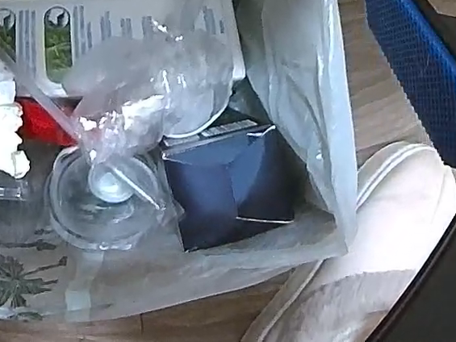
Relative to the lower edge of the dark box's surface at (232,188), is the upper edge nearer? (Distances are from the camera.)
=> Yes.
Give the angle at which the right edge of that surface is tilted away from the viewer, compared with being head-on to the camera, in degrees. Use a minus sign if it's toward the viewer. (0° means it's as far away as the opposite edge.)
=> 15
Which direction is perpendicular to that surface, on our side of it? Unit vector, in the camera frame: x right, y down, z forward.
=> x=0.24, y=0.17, z=-0.96
